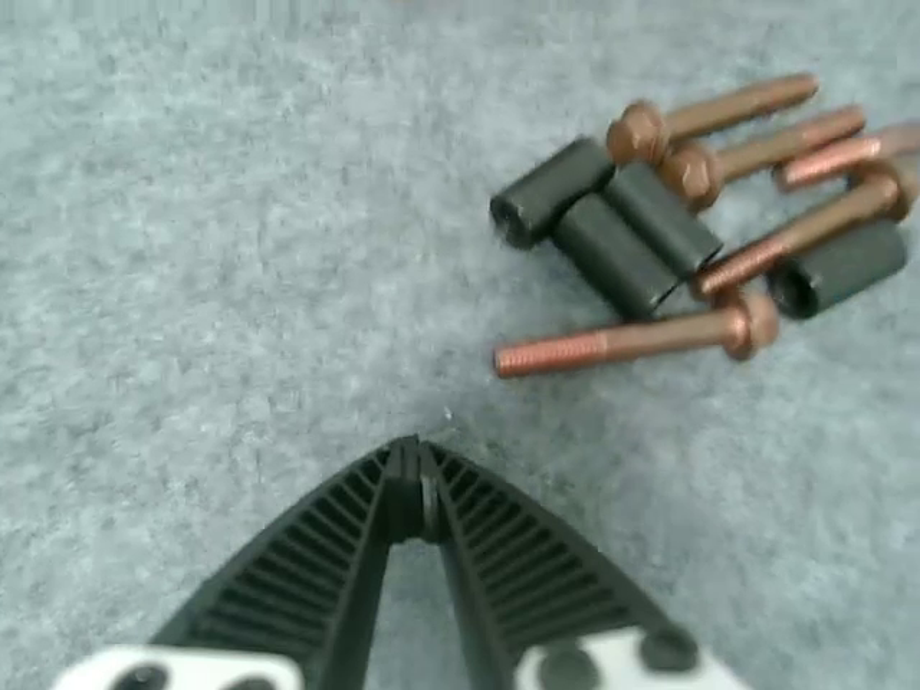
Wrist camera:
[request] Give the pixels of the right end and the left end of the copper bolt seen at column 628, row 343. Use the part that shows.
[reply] column 778, row 322 and column 494, row 361
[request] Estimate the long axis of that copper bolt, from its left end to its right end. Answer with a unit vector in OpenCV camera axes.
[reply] (0.99, -0.14, 0.07)
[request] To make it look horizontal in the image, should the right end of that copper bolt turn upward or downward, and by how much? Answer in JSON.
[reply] {"turn": "down", "degrees": 8}
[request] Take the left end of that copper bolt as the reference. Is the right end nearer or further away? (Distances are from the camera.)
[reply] further away
